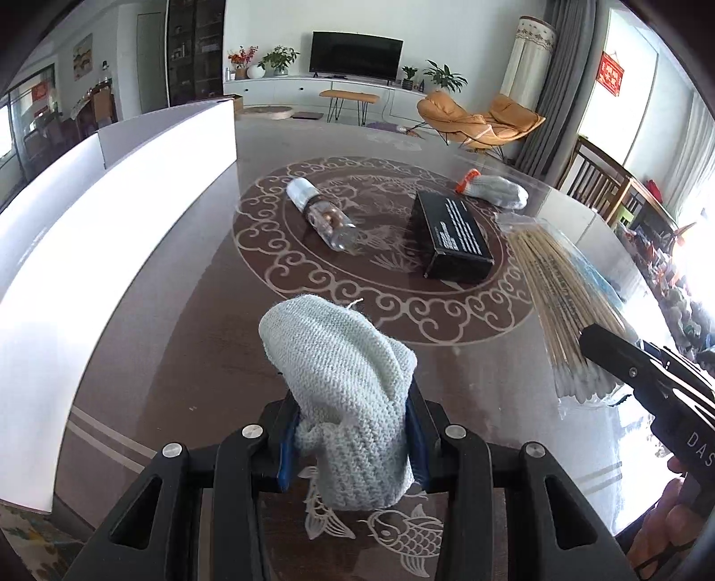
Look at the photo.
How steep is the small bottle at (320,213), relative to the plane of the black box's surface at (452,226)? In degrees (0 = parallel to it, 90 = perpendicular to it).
0 degrees

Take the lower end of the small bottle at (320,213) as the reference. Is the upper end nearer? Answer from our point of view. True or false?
false

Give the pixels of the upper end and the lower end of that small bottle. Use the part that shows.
(290,182) and (351,245)

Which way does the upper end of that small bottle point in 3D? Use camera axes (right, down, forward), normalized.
x=-0.56, y=-0.69, z=0.46

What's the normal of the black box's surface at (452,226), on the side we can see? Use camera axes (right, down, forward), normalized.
x=0.14, y=-0.63, z=-0.76

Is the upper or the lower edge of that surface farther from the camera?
upper

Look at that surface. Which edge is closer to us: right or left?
left

